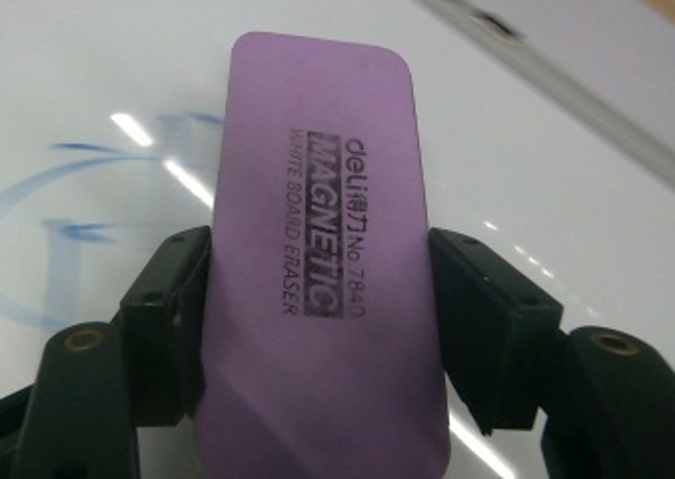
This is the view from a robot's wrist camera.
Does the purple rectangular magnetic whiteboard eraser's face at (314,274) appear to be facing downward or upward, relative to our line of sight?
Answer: Upward.
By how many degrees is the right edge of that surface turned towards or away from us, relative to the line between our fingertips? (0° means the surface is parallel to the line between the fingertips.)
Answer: 4 degrees away from us.
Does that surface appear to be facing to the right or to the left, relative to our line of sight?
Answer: To the right.
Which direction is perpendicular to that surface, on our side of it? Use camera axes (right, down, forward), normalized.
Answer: (0.21, -0.28, -0.94)
